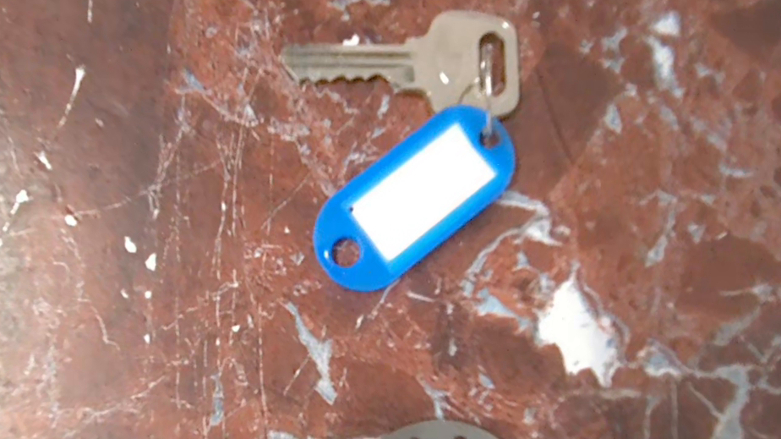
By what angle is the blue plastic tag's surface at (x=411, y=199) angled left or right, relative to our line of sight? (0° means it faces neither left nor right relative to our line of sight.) Right by 10 degrees
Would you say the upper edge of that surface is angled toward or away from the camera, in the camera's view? Away
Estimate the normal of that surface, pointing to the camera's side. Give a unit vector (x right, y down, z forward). [0.13, -0.28, -0.95]
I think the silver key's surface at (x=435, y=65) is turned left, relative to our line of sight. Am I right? No
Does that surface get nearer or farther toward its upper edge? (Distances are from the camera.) Farther
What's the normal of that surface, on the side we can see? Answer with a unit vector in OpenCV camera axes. [0.14, -0.35, -0.93]
